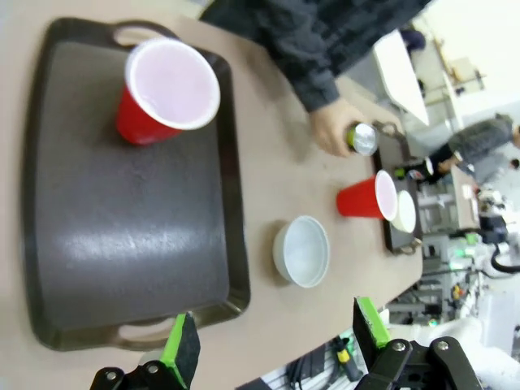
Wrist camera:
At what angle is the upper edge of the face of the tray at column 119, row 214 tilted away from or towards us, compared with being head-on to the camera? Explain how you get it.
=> Normal (right, down, forward): x=0.67, y=-0.15, z=-0.73
Result: away from us by 6°
